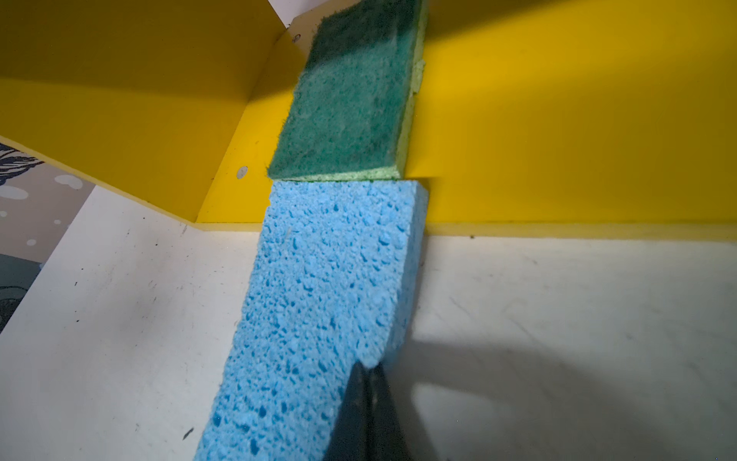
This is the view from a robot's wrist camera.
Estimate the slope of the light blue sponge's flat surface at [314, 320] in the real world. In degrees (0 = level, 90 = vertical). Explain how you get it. Normal (right, down, forward): x=-0.44, y=-0.27, z=-0.86
Up: x=-0.43, y=-0.39, z=-0.81
Result: 7 deg
